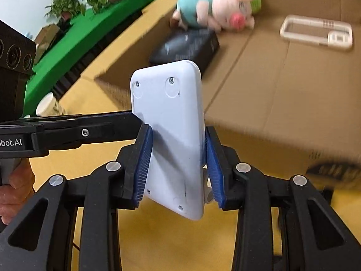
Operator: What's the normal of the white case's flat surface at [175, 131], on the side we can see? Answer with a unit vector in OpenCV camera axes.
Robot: [-0.64, 0.28, -0.72]
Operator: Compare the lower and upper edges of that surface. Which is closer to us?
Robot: upper
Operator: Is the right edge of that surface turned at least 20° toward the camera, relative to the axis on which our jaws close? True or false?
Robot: true
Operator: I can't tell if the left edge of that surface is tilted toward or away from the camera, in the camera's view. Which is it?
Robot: away
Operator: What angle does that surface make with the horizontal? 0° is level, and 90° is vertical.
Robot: 47°
